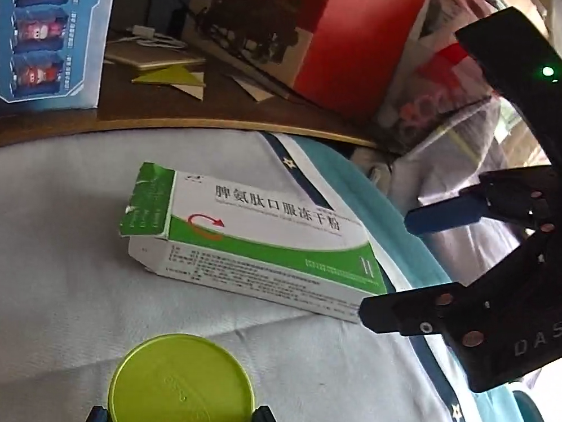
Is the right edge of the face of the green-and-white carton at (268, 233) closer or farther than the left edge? farther
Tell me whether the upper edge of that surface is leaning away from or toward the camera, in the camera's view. away from the camera
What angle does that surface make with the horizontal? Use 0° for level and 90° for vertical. 0 deg
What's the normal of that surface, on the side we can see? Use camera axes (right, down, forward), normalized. (0.40, -0.75, -0.53)
